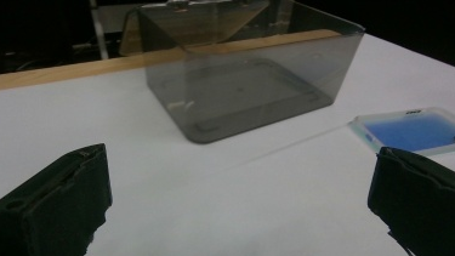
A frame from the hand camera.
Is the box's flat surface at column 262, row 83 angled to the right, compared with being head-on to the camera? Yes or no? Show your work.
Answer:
Normal (right, down, forward): [0.51, 0.56, -0.65]
Result: Yes.
